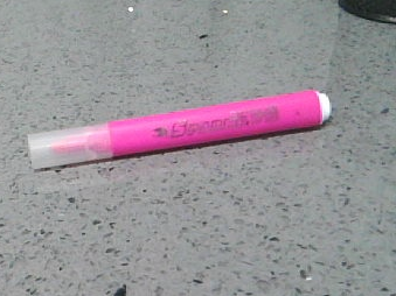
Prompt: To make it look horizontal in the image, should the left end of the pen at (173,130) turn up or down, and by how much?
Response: turn it 10 deg up

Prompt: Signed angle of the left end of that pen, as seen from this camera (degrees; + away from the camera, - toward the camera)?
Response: -11

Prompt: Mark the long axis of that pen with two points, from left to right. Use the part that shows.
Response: (30,155) and (330,103)

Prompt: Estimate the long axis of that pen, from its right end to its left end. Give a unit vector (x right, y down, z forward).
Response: x=-0.96, y=0.16, z=-0.22

